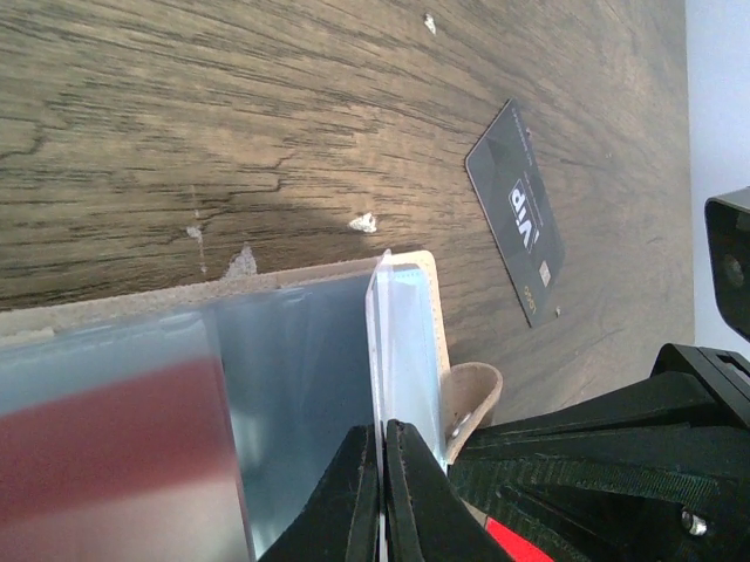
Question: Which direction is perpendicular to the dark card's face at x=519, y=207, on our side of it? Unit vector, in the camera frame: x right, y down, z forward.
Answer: (0.74, -0.01, -0.68)

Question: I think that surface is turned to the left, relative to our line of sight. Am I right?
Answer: No

